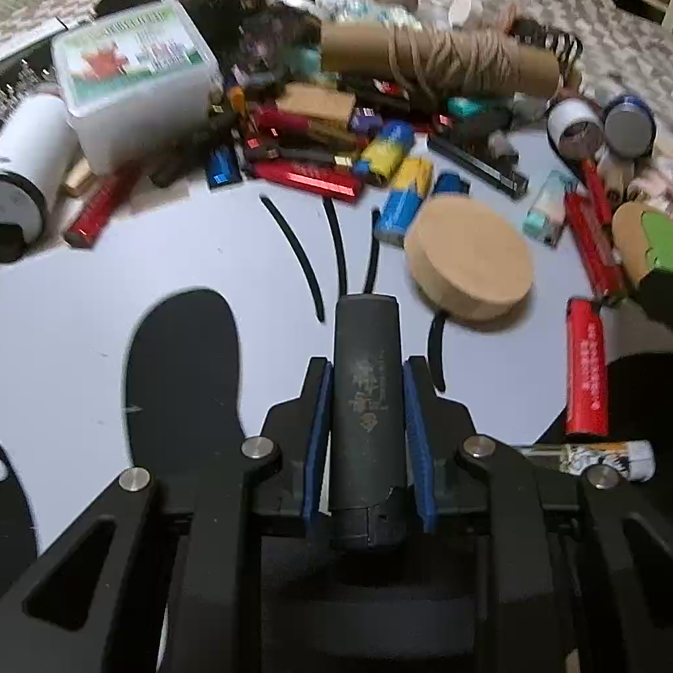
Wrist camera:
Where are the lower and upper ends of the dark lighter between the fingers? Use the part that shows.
column 368, row 552 and column 368, row 294
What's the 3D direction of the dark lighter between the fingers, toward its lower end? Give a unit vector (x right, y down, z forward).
[-0.04, 0.89, -0.45]
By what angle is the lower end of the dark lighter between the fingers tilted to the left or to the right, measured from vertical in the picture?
0 degrees.
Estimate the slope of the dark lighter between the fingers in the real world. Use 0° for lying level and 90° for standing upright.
3 degrees.
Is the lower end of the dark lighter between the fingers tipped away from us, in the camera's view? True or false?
False.
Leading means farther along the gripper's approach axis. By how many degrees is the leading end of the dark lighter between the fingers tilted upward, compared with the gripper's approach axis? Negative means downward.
38
